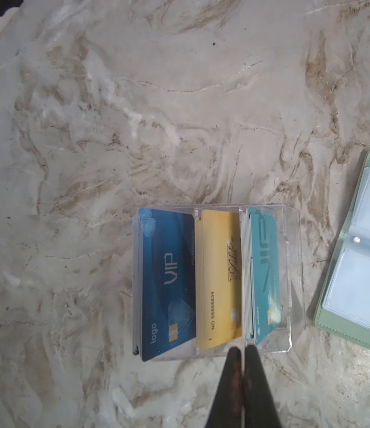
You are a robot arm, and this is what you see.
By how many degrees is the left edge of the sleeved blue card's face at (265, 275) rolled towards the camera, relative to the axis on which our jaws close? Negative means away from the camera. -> 62
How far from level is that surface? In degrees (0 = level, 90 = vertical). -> 68°.
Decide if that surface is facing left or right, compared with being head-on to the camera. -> Right.
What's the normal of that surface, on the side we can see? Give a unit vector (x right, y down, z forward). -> [0.76, -0.10, -0.64]
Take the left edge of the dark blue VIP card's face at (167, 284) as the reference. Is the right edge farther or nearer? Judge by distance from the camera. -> Farther.
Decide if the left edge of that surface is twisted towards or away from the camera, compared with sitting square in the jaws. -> Towards.
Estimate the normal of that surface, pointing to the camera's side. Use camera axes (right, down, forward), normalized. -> [0.71, -0.10, -0.70]
